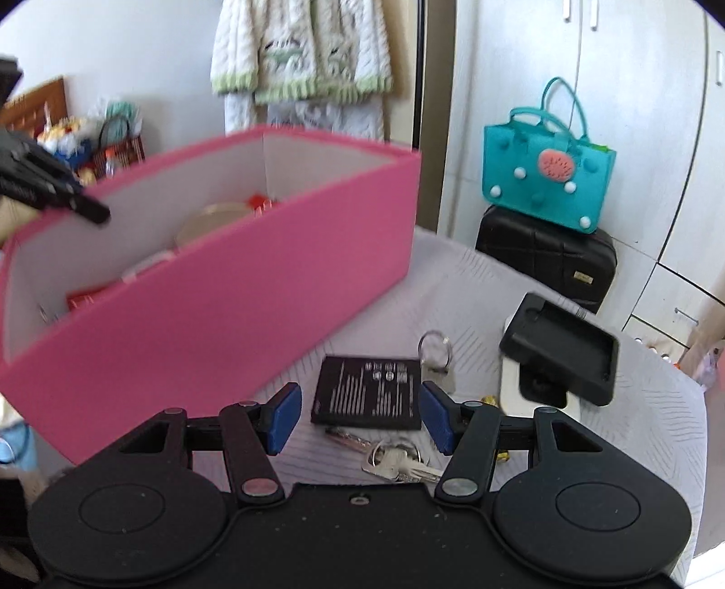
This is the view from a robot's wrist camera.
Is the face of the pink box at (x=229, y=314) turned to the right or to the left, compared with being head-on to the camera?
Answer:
right
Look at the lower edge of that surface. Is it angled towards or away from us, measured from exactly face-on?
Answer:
away
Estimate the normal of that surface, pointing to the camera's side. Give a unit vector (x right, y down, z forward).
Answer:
(0.77, 0.41, -0.49)
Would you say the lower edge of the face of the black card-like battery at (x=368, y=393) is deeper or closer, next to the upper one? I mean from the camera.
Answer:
closer
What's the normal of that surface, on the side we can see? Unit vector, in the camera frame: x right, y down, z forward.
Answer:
(0.00, -0.77, -0.63)
